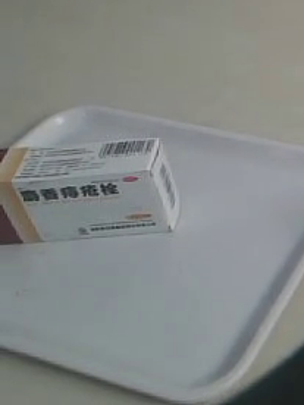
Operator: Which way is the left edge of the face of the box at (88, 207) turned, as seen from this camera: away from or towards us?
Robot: away
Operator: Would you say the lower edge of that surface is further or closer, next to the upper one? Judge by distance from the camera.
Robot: further
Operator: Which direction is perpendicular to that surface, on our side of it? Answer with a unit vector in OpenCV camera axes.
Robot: (-0.18, 0.74, -0.65)
